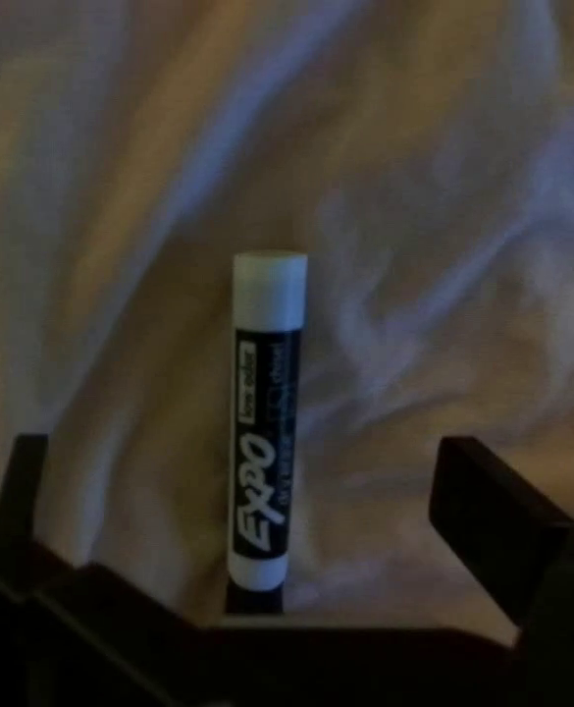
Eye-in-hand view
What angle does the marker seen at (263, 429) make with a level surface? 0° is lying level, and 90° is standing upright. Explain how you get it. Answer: Ends: lower (251, 616); upper (274, 250)
Axis, upper to lower (right, down, forward): x=-0.06, y=0.95, z=0.30
Up: x=0.06, y=0.27, z=-0.96
Result: 2 degrees.
